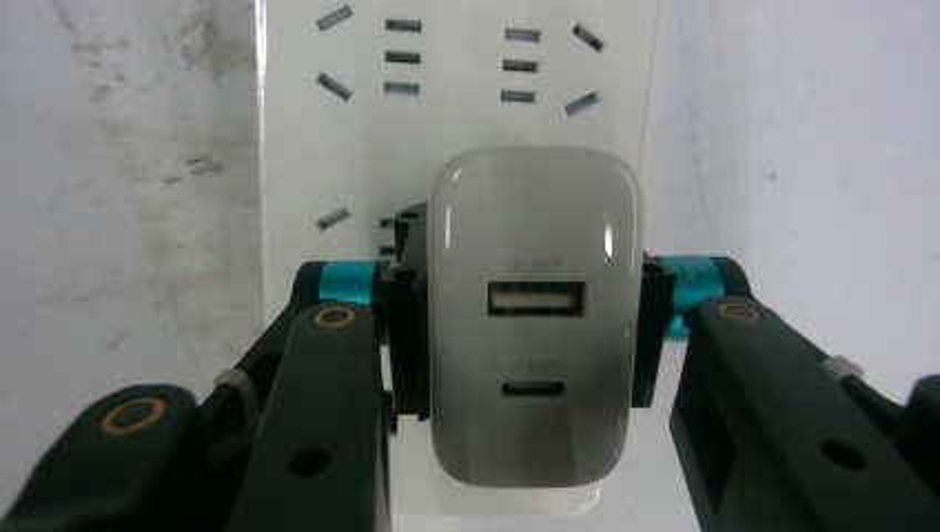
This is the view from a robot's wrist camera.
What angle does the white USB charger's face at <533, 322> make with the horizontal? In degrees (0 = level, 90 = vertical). 5 degrees
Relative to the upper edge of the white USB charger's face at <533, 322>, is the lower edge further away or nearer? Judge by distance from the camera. further away
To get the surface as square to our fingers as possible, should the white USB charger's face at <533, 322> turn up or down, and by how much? turn it 7 degrees down
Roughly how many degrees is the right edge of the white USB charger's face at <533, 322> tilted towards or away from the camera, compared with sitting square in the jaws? 2 degrees towards
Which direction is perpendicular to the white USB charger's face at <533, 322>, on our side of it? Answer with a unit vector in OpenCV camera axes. [-0.02, 0.19, -0.98]
